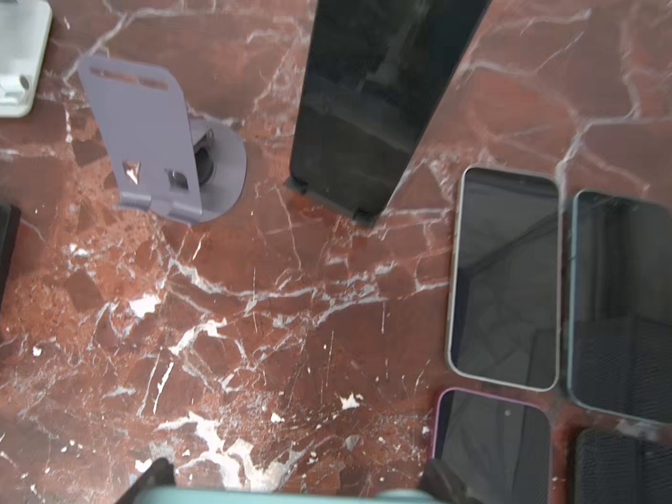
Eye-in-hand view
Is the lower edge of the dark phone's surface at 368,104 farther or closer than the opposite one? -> Farther.
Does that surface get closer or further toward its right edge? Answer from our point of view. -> Closer.
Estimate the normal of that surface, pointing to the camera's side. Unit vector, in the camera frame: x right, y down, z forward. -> x=-0.34, y=0.68, z=-0.65
